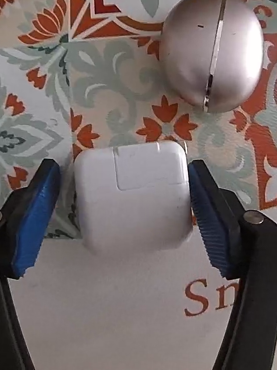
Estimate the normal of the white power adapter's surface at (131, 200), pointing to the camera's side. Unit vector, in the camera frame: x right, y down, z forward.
[0.07, 0.15, -0.99]

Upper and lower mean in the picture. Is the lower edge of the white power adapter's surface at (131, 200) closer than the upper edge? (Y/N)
N

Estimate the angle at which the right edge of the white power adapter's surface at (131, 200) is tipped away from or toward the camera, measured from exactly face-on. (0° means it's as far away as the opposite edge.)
away by 2 degrees

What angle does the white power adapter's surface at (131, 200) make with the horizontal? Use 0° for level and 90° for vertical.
3 degrees

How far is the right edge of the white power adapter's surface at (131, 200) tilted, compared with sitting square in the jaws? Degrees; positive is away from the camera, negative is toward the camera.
0

